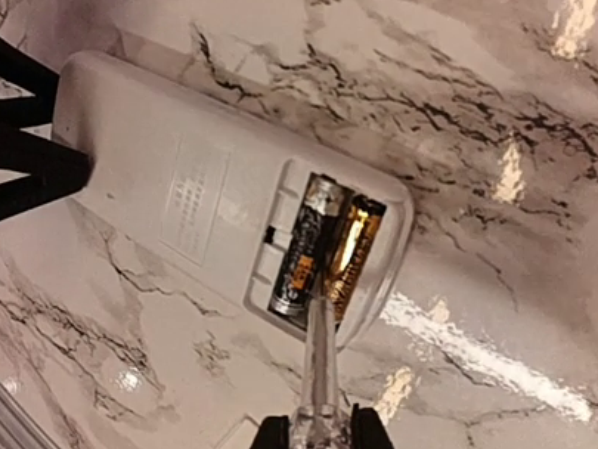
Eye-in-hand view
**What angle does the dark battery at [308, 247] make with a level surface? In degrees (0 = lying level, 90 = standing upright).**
1 degree.

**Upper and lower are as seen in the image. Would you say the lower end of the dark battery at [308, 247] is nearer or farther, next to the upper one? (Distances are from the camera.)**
Farther.

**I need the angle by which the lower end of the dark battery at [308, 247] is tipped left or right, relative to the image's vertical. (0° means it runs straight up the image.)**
22 degrees left.

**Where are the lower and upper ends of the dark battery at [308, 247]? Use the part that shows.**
[280, 314] and [335, 179]

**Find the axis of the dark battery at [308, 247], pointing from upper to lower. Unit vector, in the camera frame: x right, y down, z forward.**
x=-0.34, y=0.86, z=0.39

